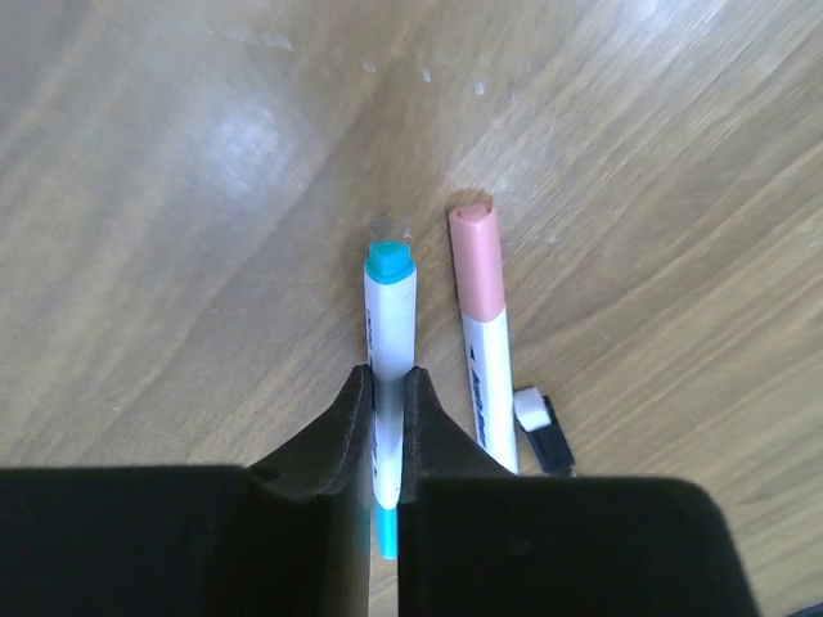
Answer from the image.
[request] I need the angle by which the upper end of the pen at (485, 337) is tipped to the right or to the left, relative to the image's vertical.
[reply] 5 deg left
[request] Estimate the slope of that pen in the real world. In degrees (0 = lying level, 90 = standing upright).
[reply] 1 deg
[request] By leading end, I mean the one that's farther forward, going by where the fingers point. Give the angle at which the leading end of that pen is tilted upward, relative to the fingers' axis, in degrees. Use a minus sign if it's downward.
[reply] 72
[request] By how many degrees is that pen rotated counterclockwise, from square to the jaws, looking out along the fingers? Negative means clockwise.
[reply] 9
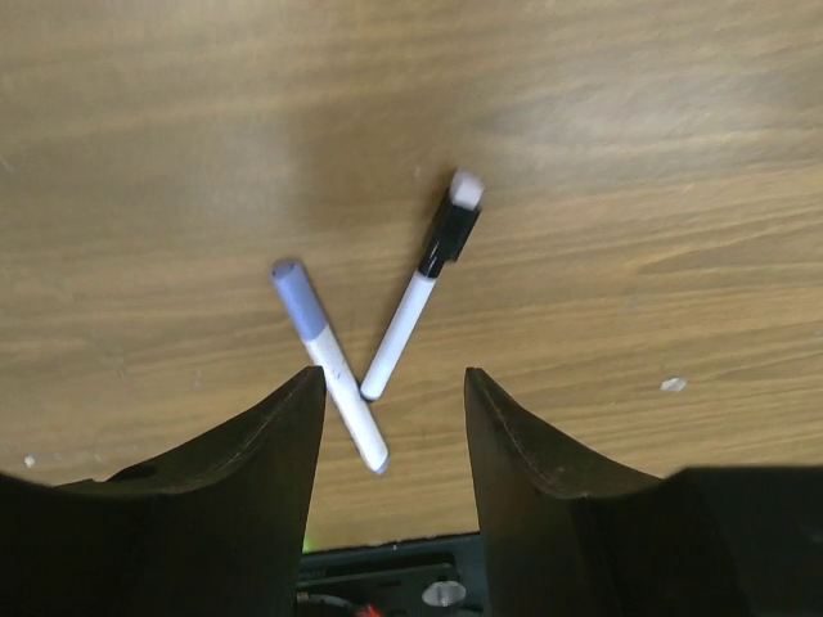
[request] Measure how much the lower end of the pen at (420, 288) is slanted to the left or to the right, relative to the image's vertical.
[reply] 26 deg left
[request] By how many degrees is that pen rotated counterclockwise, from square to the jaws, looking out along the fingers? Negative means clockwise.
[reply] -23
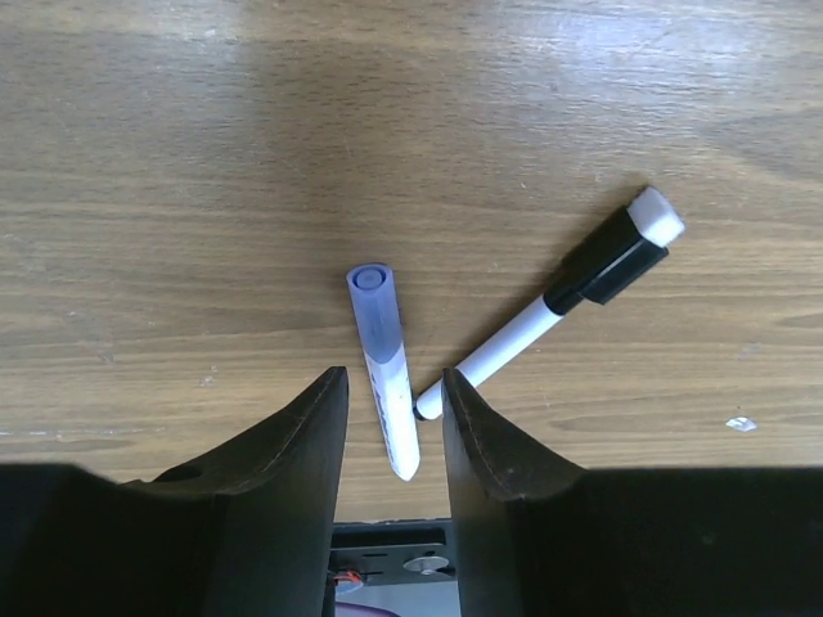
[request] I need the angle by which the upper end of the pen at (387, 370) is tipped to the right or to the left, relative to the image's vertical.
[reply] 11 deg left
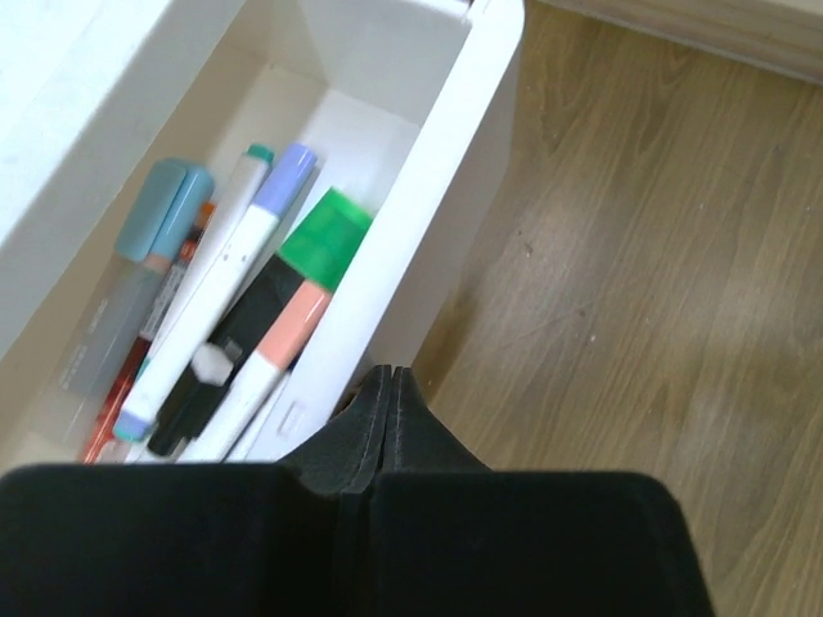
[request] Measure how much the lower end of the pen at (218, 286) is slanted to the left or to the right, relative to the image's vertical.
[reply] 33 deg left
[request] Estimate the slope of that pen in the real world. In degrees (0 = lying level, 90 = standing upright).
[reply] 2 deg
